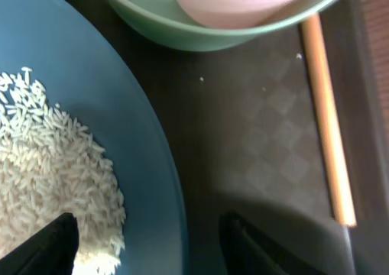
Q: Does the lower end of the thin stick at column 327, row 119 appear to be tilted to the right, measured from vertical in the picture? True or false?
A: true
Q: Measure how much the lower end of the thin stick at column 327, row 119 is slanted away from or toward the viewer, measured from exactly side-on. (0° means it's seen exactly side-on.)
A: 2° away
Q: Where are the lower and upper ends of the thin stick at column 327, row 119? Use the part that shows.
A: column 346, row 225 and column 308, row 17
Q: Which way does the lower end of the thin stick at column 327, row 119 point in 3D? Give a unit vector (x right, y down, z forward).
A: (0.17, 0.98, 0.02)
